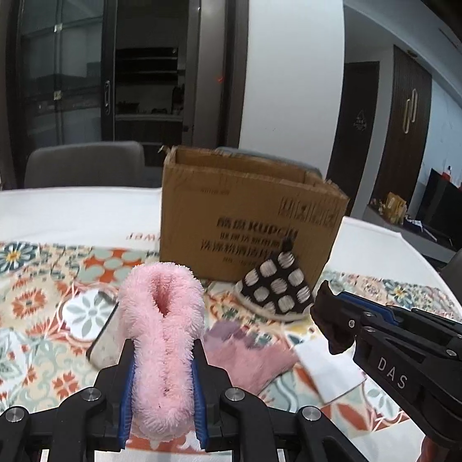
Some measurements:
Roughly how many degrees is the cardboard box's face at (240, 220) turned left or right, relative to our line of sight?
right by 7 deg
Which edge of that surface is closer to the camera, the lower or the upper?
the upper edge
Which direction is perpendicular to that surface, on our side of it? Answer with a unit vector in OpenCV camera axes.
x=0.08, y=0.46, z=-0.88
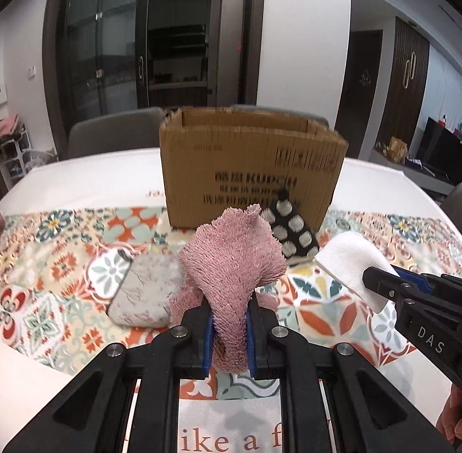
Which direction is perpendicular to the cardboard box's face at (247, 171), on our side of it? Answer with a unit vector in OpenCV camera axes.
x=0.00, y=0.65, z=-0.76
